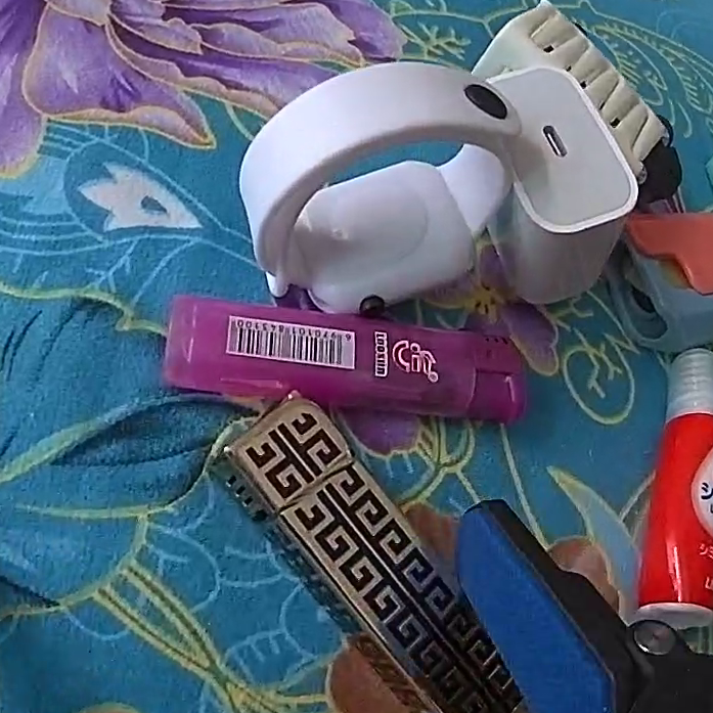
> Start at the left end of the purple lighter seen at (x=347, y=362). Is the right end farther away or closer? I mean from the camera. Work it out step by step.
Ends: right (x=527, y=385); left (x=166, y=338)
Axis, left to right (right, down, forward): (0.95, 0.13, 0.29)
Result: Farther away
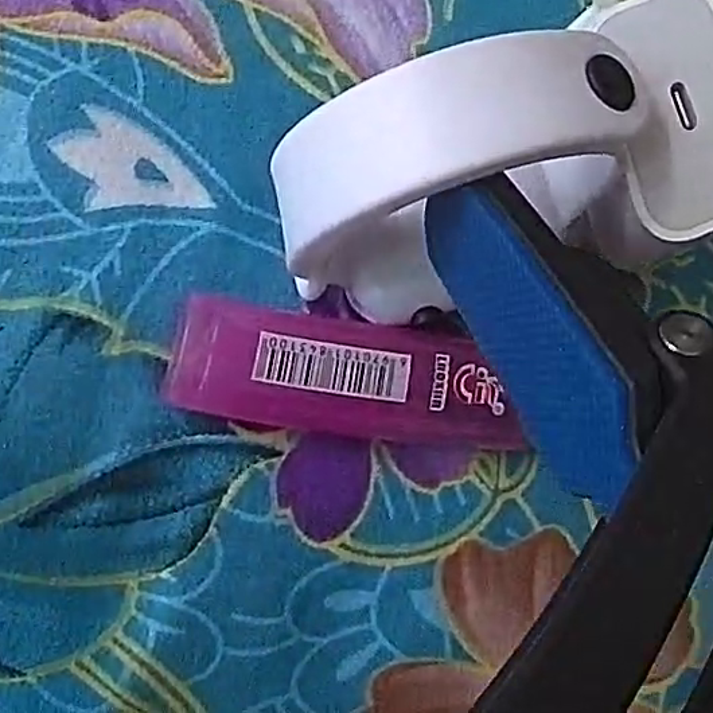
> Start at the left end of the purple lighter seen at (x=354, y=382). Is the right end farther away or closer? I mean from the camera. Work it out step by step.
Ends: right (x=534, y=406); left (x=174, y=344)
Axis, left to right (right, down, forward): (0.92, 0.21, 0.33)
Result: Farther away
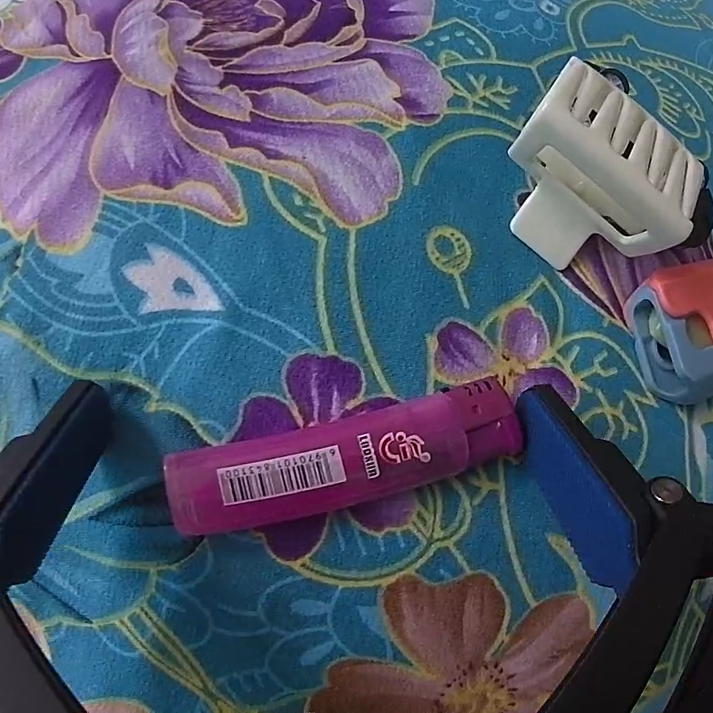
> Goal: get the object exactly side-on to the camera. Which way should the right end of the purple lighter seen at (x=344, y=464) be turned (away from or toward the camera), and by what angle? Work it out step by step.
Ends: right (x=515, y=403); left (x=167, y=504)
Axis, left to right (right, down, forward): (0.94, -0.26, 0.20)
Result: Turn it toward the camera by 7 degrees
